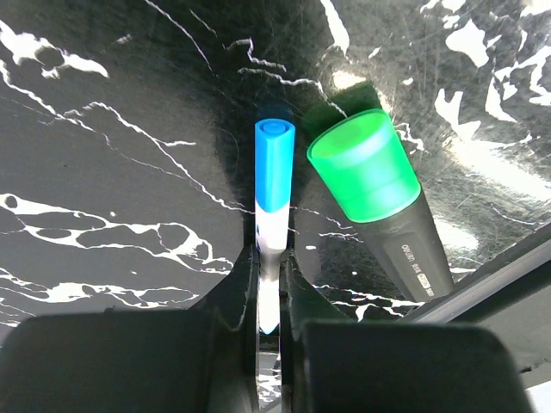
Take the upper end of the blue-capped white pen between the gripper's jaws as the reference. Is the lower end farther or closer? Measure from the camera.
Farther.

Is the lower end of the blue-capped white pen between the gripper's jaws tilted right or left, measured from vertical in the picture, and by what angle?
Left by 2°.

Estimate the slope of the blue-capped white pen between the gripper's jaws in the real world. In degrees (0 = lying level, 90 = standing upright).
1°.

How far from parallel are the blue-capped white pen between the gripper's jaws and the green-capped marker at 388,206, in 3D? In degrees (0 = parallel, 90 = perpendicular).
32°.

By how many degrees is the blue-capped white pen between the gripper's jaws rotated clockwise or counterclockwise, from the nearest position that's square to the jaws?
Clockwise by 1°.

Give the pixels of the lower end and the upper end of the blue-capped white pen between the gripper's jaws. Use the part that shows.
268,333 and 275,119

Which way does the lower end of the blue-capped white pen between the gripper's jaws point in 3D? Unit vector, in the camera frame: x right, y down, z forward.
[-0.03, 0.74, 0.67]

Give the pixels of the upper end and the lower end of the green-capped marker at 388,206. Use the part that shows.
346,119 and 432,299

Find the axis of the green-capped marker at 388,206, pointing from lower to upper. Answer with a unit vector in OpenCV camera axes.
[-0.50, -0.61, -0.62]

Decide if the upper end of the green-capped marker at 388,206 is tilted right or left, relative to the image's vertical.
Left.

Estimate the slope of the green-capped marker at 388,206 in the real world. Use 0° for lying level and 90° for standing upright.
2°.

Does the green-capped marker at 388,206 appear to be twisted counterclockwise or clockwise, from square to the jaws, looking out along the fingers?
Counterclockwise.

